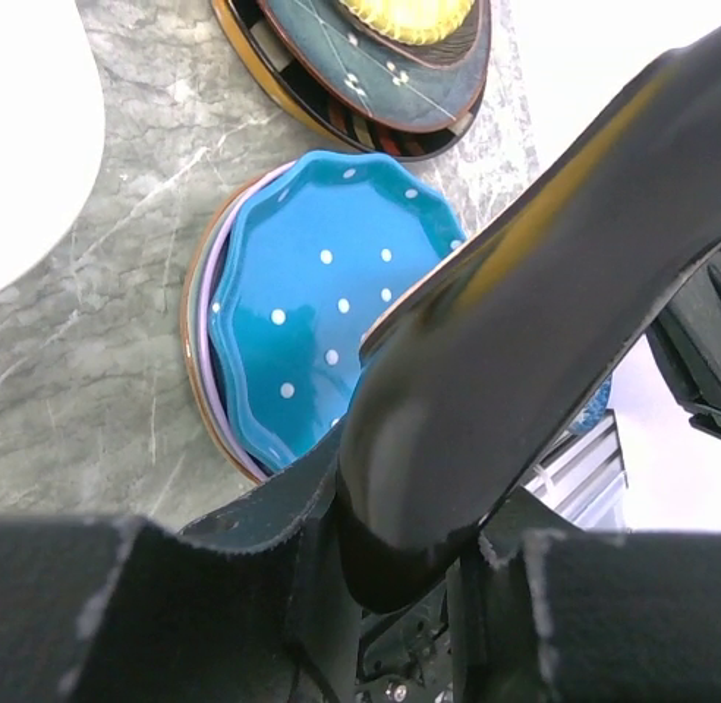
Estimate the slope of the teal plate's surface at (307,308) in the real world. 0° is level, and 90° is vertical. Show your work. Normal (right, down, forward): (0.65, -0.04, -0.76)
Up: (0.65, -0.07, -0.76)
Result: 2°
